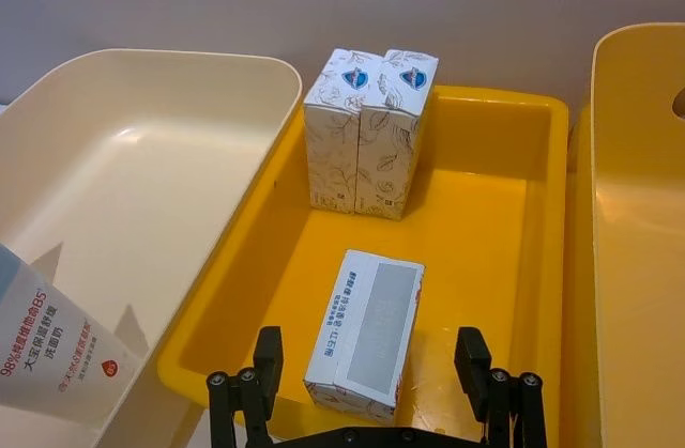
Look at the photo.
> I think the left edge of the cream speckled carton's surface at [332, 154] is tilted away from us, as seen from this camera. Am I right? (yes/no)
Yes
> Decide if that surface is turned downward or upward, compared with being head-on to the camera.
Down
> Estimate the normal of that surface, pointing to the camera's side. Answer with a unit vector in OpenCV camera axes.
(-0.27, 0.78, -0.57)
